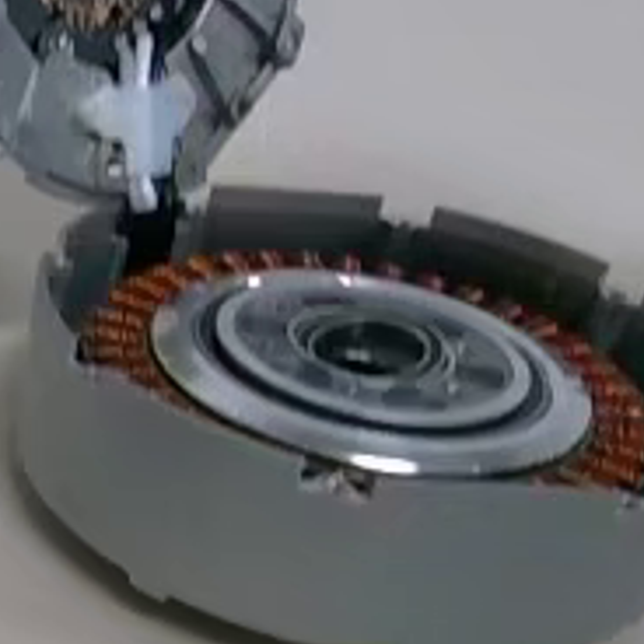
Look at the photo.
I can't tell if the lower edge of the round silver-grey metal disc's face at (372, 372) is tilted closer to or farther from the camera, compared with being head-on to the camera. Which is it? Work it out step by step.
Normal (right, down, forward): (0.21, -0.89, -0.42)
Result: closer
